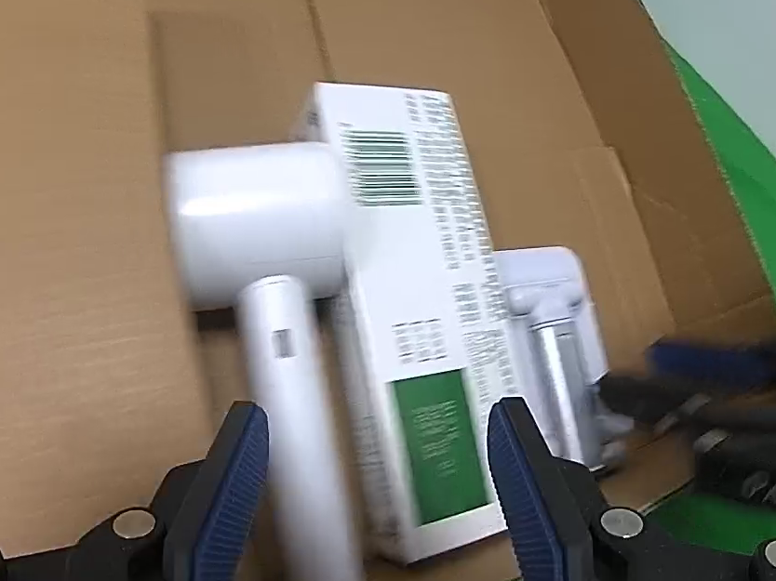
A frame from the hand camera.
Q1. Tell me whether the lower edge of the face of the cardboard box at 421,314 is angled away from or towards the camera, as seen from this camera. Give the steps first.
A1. Normal (right, down, forward): (0.40, -0.27, -0.88)
Result: Towards.

